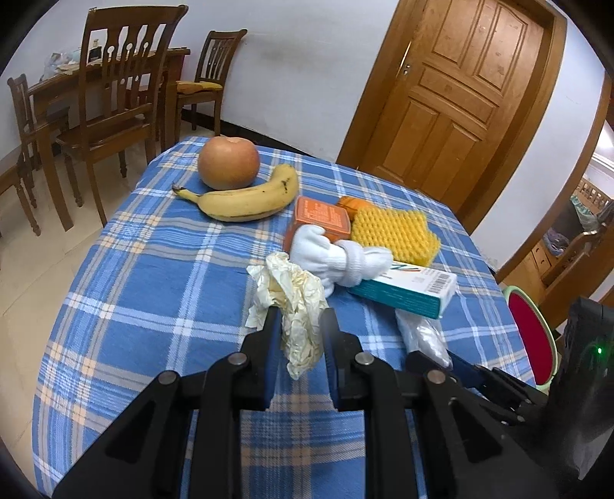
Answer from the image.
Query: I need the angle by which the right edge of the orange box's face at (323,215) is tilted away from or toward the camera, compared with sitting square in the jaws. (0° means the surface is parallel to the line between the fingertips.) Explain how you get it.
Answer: Normal (right, down, forward): [0.30, -0.71, -0.64]
Line between the fingertips: [1.00, 0.01, 0.02]
Result: 16 degrees away.
